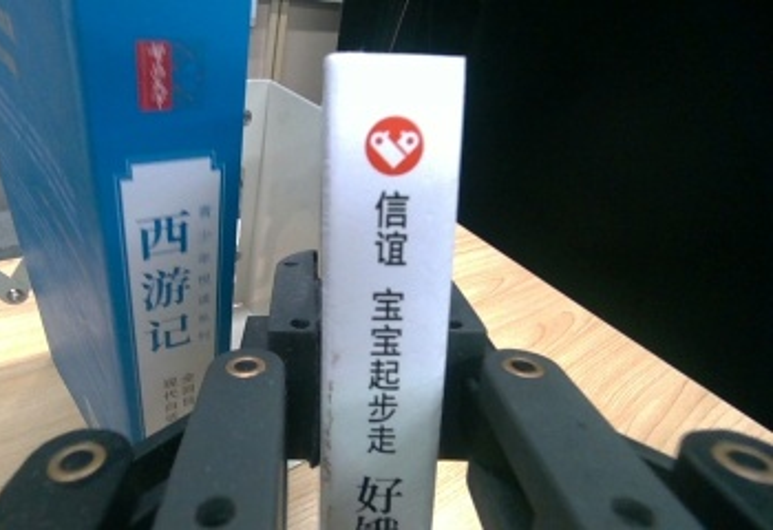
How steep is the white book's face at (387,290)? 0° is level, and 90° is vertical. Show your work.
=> Normal (right, down, forward): [0.14, 0.25, -0.96]
Up: [0.24, -0.81, -0.54]
Result: 70°.
